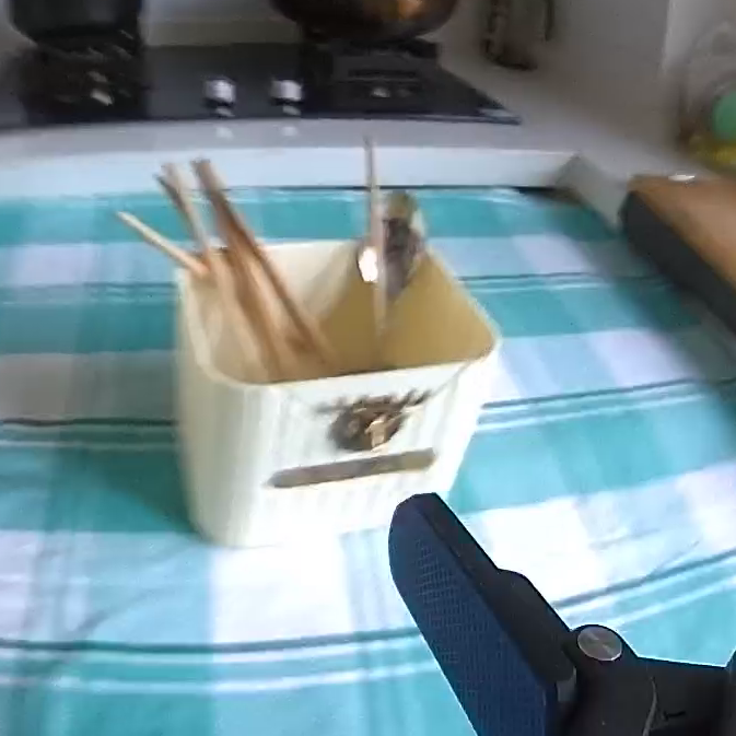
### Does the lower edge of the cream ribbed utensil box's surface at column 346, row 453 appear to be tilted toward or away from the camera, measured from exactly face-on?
Away

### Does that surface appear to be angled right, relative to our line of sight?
Yes

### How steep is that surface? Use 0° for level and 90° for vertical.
90 degrees

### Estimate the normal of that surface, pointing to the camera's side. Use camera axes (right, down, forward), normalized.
(0.34, 0.64, -0.69)

